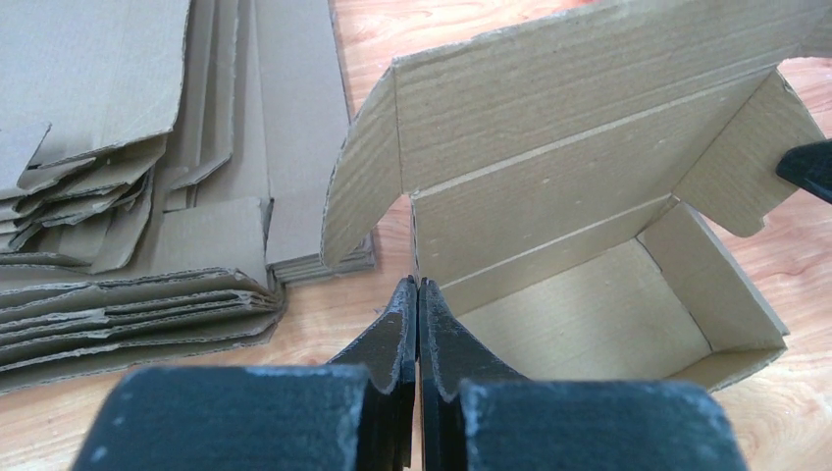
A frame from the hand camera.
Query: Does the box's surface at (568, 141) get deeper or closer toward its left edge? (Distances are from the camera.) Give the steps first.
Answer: Normal (right, down, forward): (0.40, 0.78, -0.49)
Result: closer
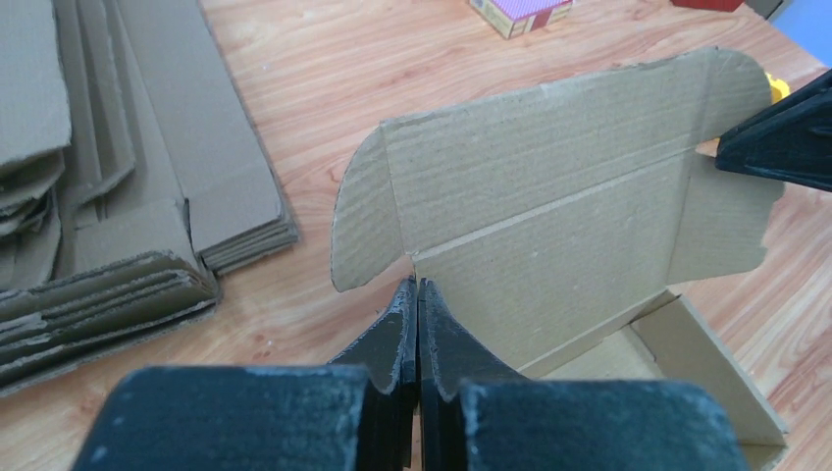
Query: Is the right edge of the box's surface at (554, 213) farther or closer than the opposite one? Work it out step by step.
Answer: Normal (right, down, forward): (0.46, 0.37, -0.81)
Result: farther
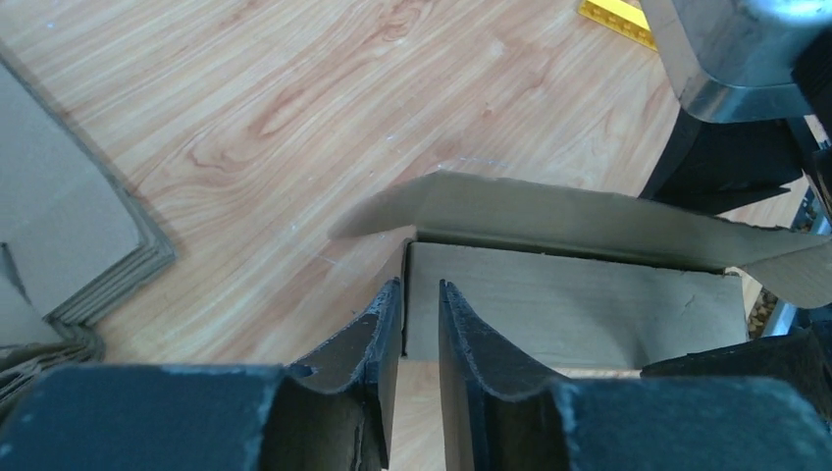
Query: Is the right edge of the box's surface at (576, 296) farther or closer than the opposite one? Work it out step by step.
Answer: Normal (right, down, forward): (0.18, -0.21, -0.96)
Result: farther
